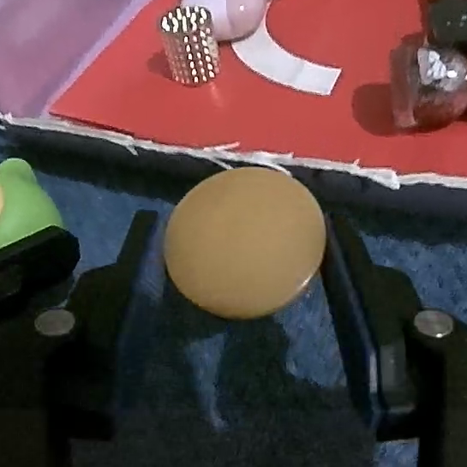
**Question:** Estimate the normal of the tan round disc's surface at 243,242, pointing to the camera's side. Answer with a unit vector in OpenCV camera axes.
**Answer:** [-0.19, -0.37, -0.91]

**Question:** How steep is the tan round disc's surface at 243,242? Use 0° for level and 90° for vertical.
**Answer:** 9 deg

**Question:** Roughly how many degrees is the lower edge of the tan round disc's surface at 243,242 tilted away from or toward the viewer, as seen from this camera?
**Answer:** Toward by 21 deg

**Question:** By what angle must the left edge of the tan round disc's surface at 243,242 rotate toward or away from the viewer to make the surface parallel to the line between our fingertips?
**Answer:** Turn it toward the viewer by 11 deg

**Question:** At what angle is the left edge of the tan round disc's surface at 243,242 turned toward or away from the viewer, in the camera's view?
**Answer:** Away by 11 deg

